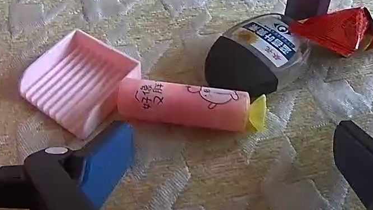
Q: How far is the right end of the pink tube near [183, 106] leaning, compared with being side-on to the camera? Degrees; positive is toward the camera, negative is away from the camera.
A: 5
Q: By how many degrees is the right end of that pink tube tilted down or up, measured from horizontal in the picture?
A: 8 degrees down
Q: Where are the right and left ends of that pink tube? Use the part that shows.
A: [251, 115] and [116, 95]
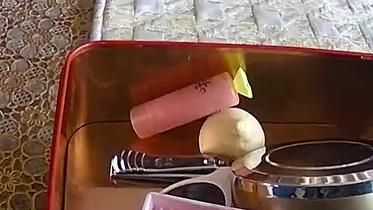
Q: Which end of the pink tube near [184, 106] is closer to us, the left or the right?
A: the right end
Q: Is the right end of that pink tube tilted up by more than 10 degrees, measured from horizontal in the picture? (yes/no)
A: yes
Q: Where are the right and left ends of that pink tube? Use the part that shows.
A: [236, 86] and [132, 126]
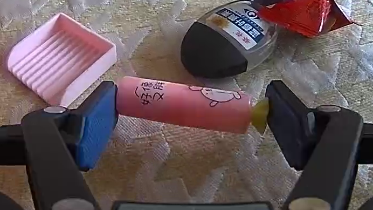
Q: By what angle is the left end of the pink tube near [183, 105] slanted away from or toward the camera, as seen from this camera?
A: 6 degrees away from the camera
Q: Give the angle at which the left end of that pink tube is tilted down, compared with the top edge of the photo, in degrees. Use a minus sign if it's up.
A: -10
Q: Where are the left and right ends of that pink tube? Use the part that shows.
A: [116, 92] and [251, 117]
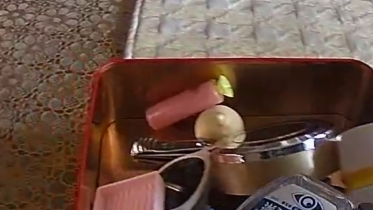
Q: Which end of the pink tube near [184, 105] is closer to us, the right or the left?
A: the right end
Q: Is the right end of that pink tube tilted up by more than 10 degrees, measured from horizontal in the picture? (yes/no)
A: yes
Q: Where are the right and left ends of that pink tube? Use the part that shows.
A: [220, 89] and [147, 121]
